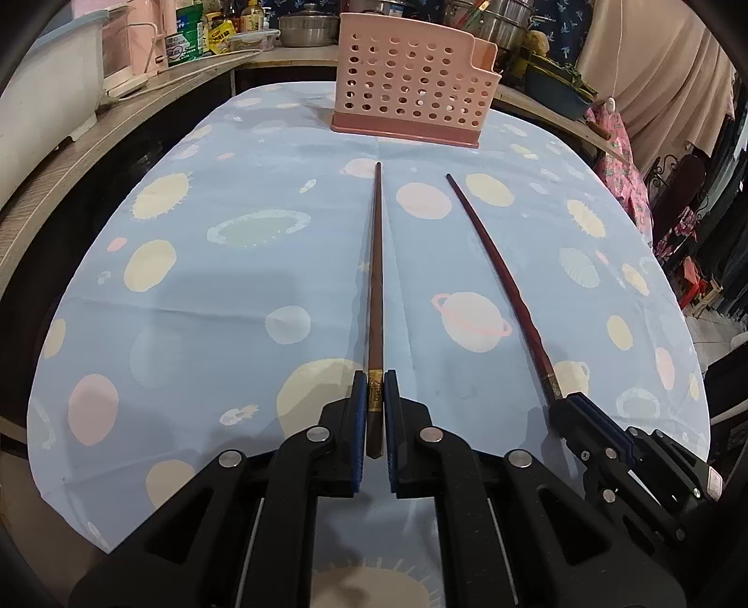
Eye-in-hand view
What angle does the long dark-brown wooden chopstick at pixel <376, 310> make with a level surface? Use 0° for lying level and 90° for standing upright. 4 degrees.
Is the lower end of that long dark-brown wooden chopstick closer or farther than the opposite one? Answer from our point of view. Closer.
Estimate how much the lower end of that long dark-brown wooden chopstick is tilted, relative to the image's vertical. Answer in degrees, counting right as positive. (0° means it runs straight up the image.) -1
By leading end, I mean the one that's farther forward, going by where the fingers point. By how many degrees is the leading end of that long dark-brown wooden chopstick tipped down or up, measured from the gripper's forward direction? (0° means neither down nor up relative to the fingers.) Up by 37 degrees.
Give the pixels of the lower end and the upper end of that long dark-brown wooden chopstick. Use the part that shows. <374, 458> and <378, 162>
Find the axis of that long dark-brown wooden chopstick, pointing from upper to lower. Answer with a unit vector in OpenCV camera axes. (-0.02, 0.80, -0.60)
